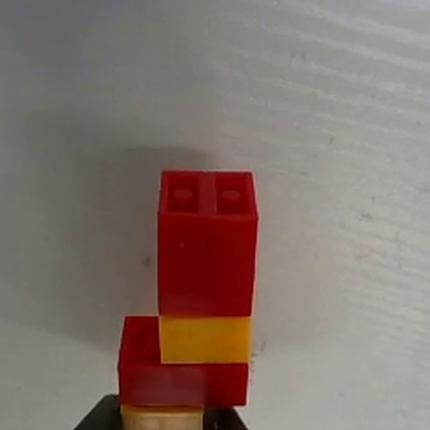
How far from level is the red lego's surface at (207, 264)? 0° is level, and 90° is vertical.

3 deg

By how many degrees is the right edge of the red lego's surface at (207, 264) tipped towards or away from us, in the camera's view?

3 deg away

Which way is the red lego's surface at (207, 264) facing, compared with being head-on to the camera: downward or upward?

down

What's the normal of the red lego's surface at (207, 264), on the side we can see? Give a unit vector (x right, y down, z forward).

[0.05, 0.45, -0.89]

